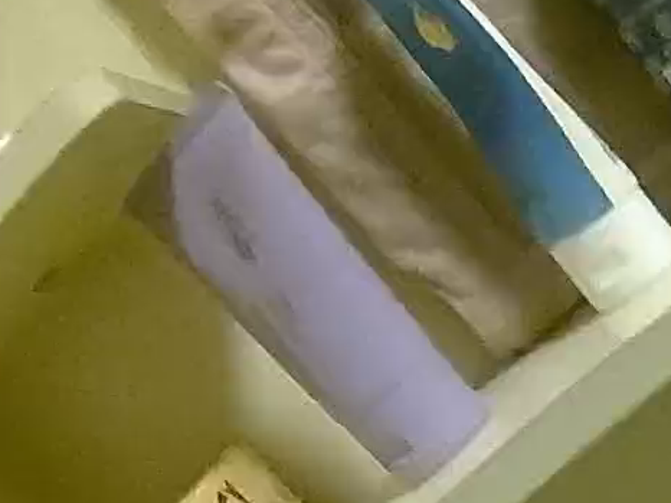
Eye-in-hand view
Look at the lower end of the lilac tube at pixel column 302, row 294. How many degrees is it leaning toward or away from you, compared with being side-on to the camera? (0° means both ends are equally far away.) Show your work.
Ends: lower column 443, row 464; upper column 167, row 127
Axis, upper to lower (right, down, forward): (0.63, 0.77, -0.11)
Result: 6 degrees toward me
